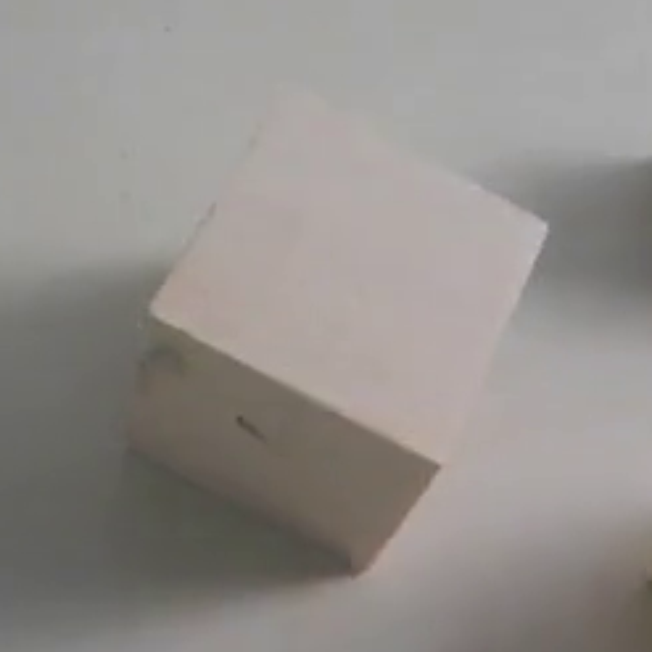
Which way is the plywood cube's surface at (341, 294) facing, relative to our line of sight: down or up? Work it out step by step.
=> Normal (right, down, forward): [0.21, -0.49, -0.85]
Result: up
